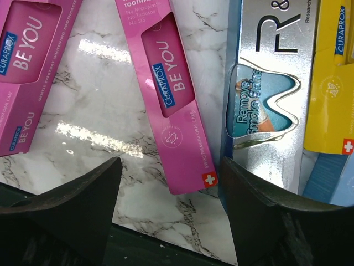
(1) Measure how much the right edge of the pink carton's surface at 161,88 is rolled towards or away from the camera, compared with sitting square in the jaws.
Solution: 3° towards the camera.
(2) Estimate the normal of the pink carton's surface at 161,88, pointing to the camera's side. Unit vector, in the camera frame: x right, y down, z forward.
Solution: (-0.06, 0.06, -1.00)
